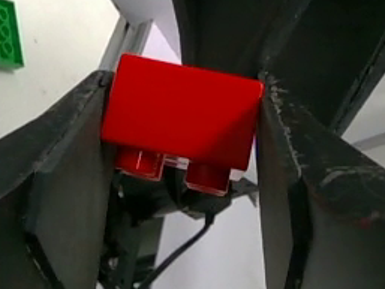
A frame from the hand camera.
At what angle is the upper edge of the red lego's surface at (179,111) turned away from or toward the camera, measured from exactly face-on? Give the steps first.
Normal (right, down, forward): [0.01, 0.00, -1.00]
Result: 3 degrees away from the camera
